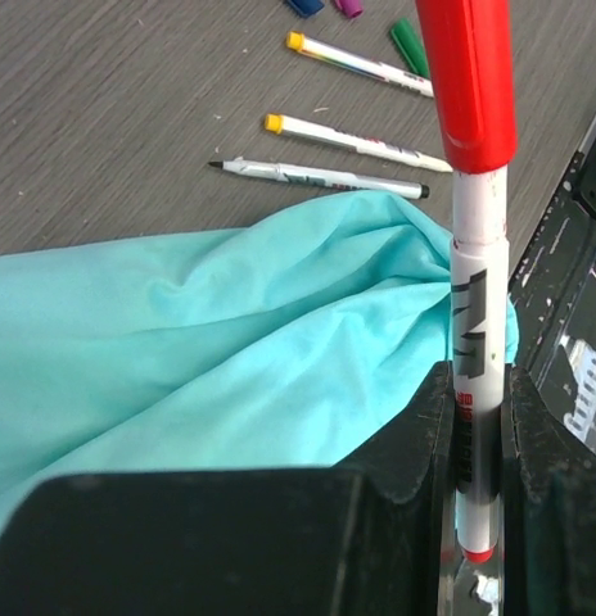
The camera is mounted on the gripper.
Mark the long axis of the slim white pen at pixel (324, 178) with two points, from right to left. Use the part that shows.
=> (428, 191) and (208, 163)
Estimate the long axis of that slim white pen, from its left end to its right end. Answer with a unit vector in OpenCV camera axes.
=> x=0.96, y=-0.01, z=0.29
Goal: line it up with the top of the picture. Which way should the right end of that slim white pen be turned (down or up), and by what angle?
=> Turn it 7 degrees up
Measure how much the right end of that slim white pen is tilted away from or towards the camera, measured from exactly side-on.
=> 20 degrees away
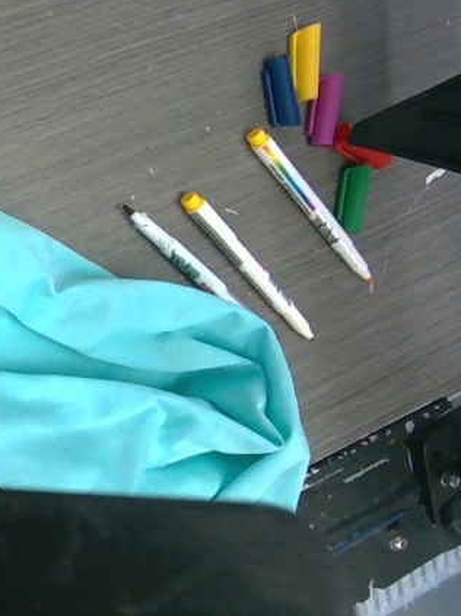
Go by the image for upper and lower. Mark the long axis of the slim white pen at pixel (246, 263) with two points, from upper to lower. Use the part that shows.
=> (186, 194) and (311, 337)
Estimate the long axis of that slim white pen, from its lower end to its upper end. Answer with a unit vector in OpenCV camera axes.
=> x=-0.49, y=-0.62, z=-0.61
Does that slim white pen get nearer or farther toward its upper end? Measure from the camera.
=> Nearer
